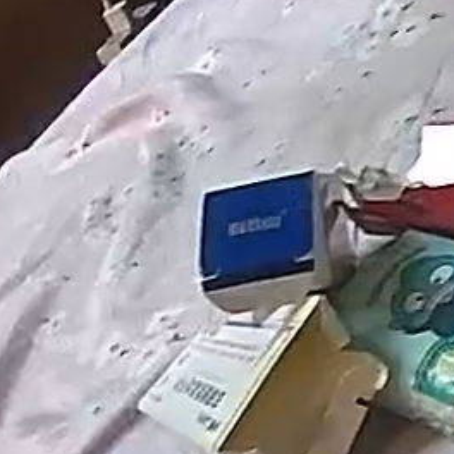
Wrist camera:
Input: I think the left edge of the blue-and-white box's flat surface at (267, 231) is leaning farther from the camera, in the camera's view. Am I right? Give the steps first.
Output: Normal (right, down, forward): x=-0.20, y=-0.63, z=-0.75
Result: yes
